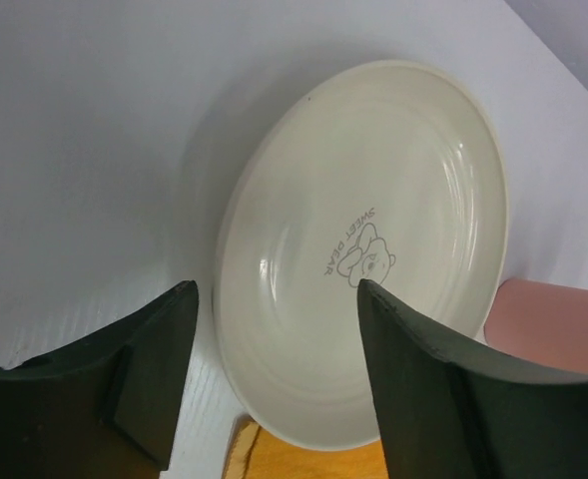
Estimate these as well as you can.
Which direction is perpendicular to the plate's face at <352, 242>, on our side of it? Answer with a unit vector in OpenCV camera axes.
(0.54, 0.19, -0.82)
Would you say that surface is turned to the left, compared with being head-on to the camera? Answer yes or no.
no
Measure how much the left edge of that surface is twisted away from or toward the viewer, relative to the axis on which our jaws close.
toward the viewer by 31°
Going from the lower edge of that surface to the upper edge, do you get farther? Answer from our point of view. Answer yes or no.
no
